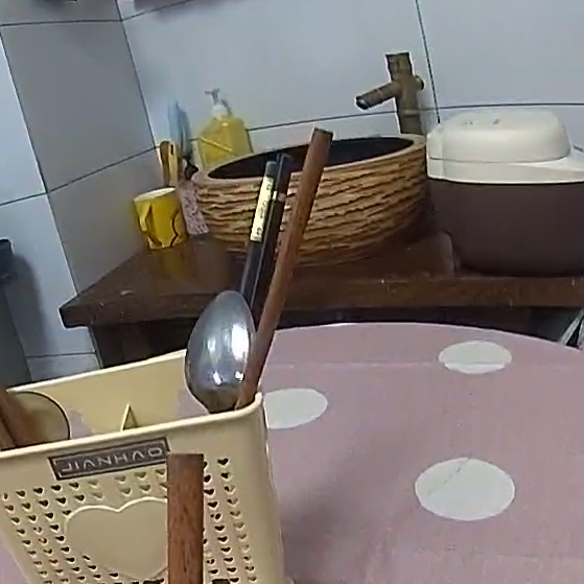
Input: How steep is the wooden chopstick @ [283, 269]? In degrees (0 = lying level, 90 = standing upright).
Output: 64°
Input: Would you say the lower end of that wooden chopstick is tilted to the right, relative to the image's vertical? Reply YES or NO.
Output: NO
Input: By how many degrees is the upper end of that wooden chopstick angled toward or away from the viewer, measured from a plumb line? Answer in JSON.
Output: {"direction": "away", "degrees": 2}
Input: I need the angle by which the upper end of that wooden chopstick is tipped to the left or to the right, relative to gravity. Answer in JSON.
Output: {"direction": "right", "degrees": 26}
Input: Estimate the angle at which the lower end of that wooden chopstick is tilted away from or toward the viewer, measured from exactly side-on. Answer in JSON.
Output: {"direction": "away", "degrees": 14}
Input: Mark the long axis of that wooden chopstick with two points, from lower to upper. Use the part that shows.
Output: [242, 409] and [322, 129]
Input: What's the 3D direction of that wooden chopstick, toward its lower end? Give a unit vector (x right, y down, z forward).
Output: (-0.28, 0.93, 0.25)
